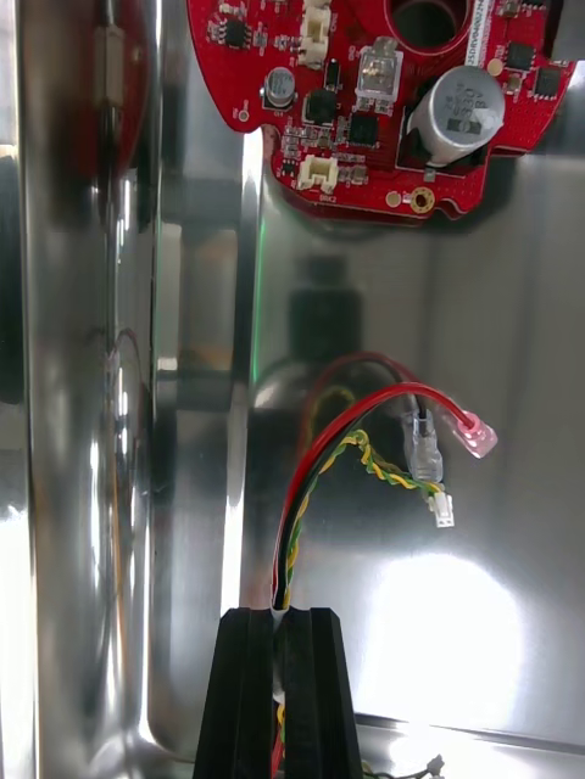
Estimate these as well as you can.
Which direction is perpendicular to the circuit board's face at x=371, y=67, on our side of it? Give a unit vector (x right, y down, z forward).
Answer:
x=0.11, y=0.19, z=-0.98
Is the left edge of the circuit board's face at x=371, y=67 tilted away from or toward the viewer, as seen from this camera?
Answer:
Toward
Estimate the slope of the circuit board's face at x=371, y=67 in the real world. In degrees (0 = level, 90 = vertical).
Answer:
10 degrees
